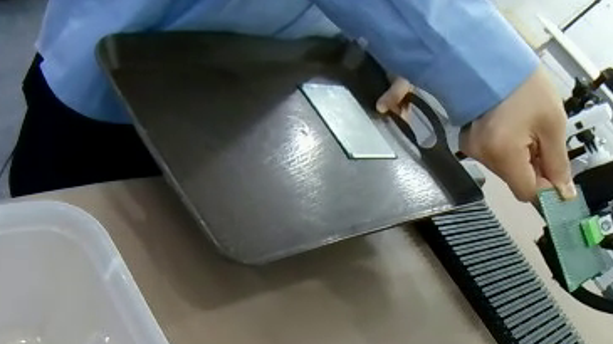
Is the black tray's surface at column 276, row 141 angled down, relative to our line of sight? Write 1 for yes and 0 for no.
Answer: 0
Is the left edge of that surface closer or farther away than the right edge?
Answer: Closer
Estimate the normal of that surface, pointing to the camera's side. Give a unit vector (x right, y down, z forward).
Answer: [0.54, -0.65, -0.54]
